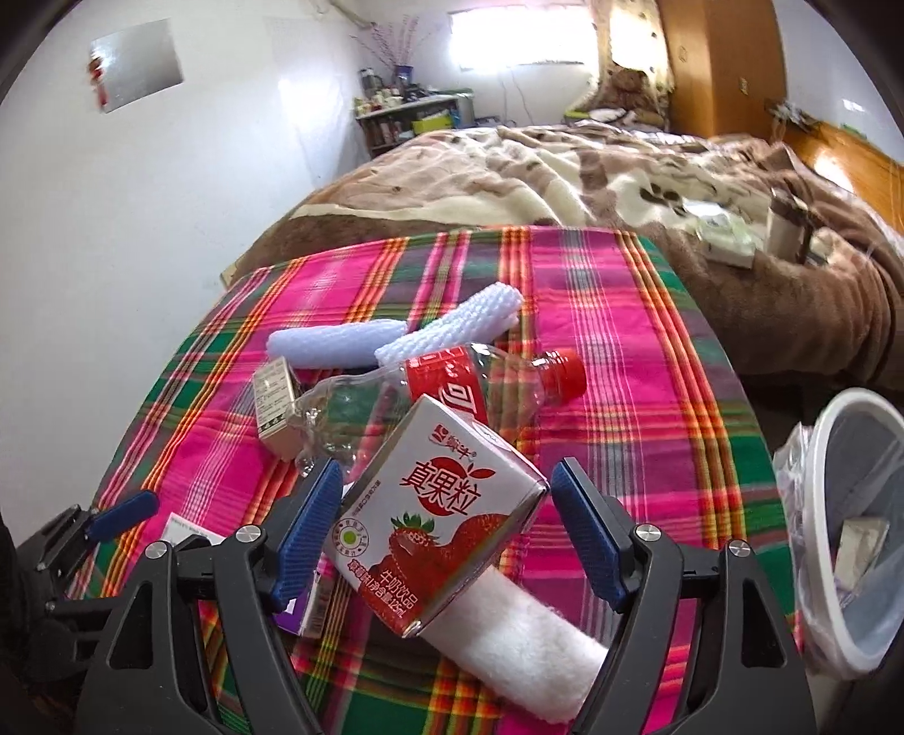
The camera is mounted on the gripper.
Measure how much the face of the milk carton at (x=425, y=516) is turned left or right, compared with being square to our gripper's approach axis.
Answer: 21 deg left
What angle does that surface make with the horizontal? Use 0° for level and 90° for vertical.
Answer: 27 deg
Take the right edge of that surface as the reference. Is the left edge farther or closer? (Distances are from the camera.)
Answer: farther
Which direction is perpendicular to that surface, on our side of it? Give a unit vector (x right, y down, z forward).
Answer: (-0.28, -0.28, -0.92)
